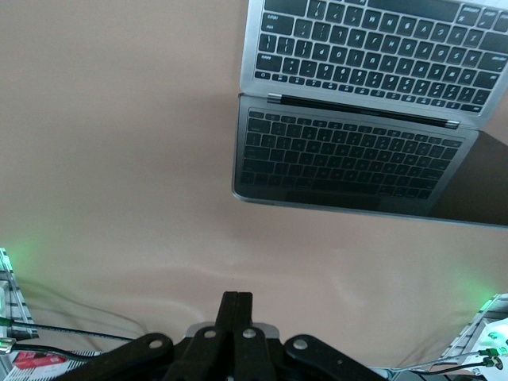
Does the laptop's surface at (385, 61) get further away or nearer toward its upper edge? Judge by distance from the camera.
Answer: nearer
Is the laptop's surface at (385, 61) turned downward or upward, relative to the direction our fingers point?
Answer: down
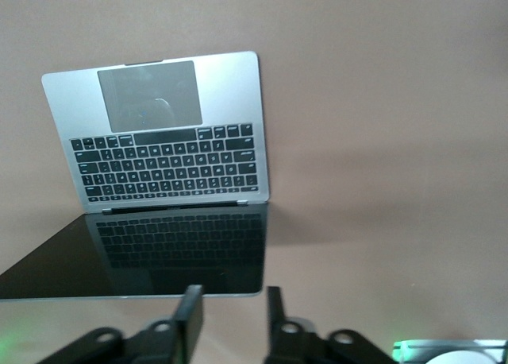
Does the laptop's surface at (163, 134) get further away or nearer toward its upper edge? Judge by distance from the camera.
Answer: nearer
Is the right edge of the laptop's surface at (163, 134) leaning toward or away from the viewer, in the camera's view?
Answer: toward
